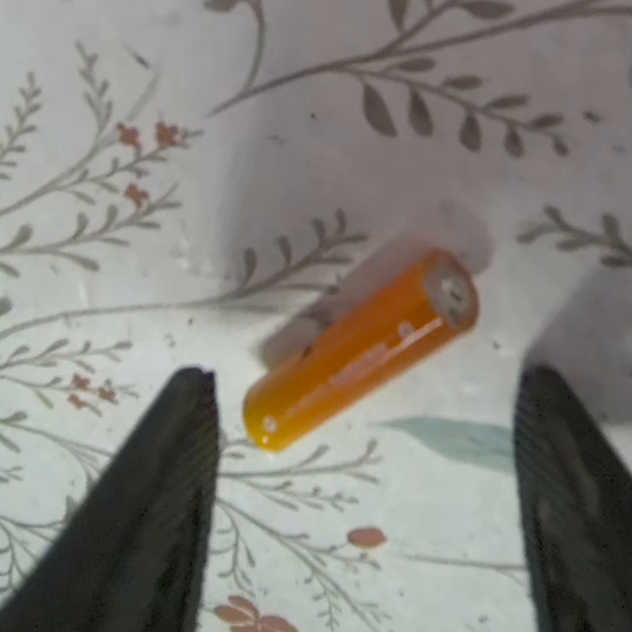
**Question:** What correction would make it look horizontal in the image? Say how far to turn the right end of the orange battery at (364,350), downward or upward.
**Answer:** turn it 35° down

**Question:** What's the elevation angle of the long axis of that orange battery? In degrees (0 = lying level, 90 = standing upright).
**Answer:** 4°

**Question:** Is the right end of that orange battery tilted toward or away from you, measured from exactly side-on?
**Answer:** toward

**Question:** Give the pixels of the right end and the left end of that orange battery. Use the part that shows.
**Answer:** (470,275) and (248,432)

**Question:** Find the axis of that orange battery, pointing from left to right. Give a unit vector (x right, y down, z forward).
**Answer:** [0.63, -0.42, -0.66]

